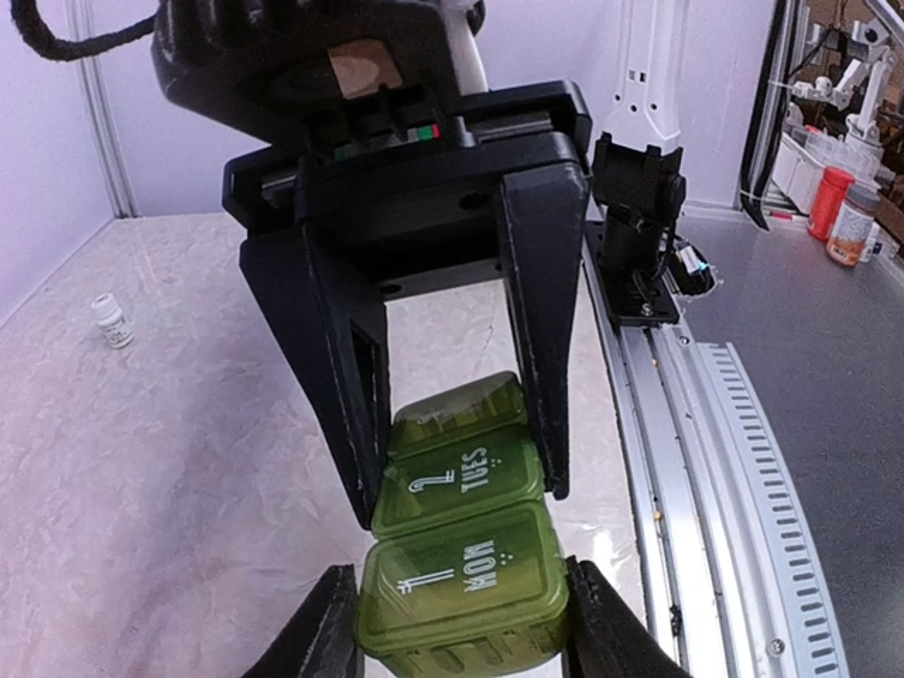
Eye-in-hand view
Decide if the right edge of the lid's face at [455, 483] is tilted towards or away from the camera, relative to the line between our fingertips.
Towards.
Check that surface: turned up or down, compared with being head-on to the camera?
Up.
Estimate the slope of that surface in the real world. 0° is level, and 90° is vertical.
25°.
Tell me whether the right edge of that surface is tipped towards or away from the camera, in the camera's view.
Towards.
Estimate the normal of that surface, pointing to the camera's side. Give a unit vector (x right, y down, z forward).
(-0.35, -0.85, -0.38)
